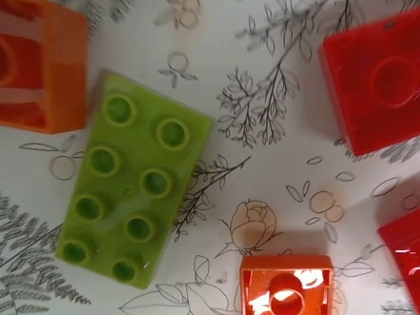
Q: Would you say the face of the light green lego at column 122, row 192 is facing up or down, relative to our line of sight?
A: Down
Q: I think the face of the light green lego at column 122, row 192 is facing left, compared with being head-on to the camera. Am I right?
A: Yes
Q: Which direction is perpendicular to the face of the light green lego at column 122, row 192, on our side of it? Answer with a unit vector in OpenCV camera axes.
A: [-0.19, 0.16, -0.97]
